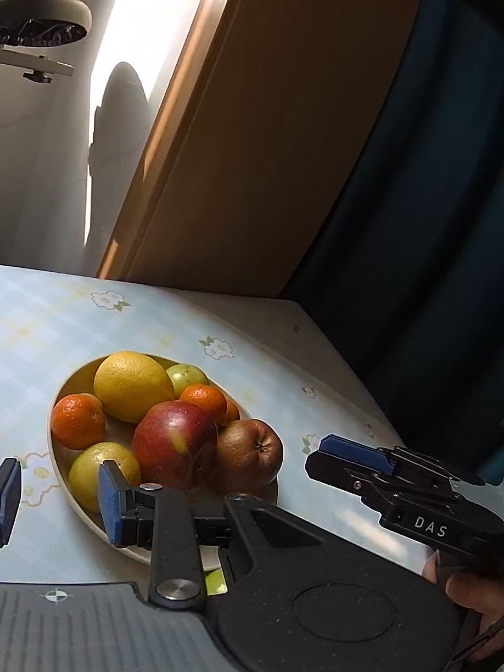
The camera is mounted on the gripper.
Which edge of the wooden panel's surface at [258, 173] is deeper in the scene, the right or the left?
Right.
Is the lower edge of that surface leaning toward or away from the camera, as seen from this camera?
Away.
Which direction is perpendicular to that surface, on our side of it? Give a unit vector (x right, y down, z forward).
x=0.50, y=0.68, z=-0.53
